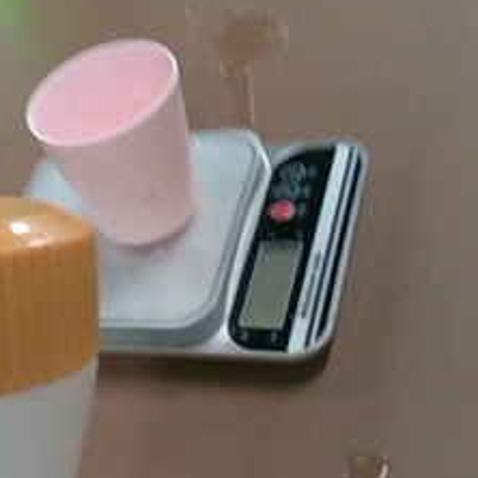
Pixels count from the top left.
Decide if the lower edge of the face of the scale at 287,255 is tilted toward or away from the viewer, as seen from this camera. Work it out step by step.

Normal (right, down, forward): x=-0.22, y=-0.67, z=-0.71
Result: toward the viewer

